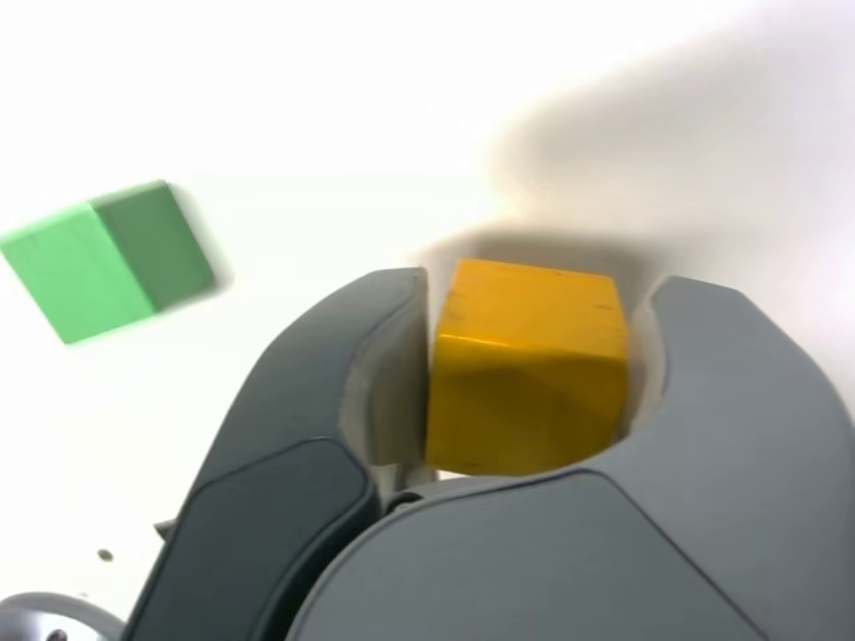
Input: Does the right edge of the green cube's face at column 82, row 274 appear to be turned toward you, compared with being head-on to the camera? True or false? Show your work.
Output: Normal (right, down, forward): (-0.07, 0.40, -0.92)
Result: True
